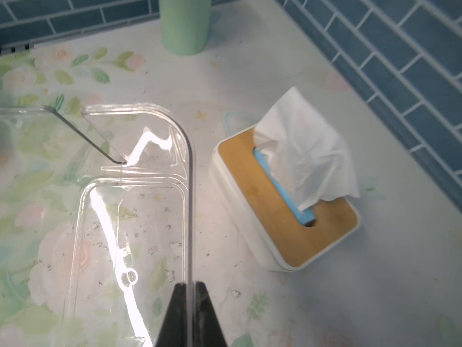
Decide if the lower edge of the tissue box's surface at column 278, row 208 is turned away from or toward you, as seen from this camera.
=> toward
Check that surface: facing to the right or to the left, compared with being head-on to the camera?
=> right
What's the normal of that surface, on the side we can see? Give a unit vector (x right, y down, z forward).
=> [0.25, -0.42, -0.88]
